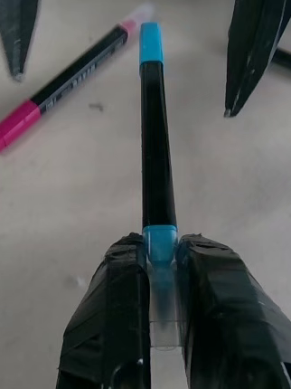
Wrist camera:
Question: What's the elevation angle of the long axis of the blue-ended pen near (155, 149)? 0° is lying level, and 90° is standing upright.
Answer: 8 degrees.

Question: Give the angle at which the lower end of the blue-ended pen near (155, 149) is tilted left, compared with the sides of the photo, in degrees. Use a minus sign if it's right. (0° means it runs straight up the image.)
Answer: -3

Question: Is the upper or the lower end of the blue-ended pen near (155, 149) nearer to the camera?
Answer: The lower end.

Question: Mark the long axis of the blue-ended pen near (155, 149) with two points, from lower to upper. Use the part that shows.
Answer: (162, 264) and (147, 22)

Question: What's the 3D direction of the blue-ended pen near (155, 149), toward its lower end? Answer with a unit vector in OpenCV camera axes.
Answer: [0.03, 0.83, -0.55]

